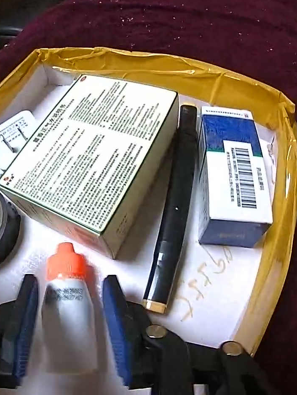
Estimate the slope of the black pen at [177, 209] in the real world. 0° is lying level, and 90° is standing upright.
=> 4°
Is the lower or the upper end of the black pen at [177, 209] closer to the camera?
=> Lower
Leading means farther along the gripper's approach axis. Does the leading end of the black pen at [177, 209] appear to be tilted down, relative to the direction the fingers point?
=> No
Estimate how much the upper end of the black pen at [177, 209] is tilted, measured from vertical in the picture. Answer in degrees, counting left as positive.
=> -10
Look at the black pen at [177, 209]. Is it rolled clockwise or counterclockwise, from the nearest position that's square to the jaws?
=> Clockwise
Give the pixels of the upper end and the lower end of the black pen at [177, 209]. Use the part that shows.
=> [189, 105] and [152, 312]
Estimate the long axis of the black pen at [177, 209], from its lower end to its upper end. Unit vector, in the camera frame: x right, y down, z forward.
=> (0.20, -0.89, 0.40)
